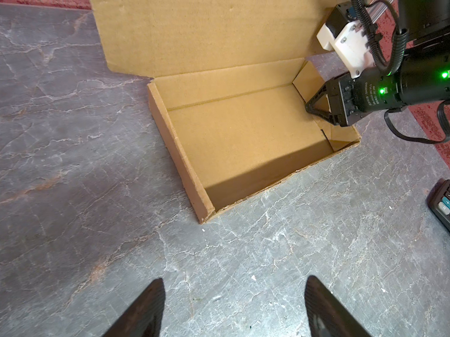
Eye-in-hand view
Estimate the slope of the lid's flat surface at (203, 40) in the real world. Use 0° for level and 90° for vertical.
88°
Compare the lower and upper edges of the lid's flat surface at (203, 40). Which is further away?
the lower edge
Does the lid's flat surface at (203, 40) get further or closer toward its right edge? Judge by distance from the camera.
further
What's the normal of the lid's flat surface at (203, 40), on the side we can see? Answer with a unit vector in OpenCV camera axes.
[0.45, 0.84, -0.28]
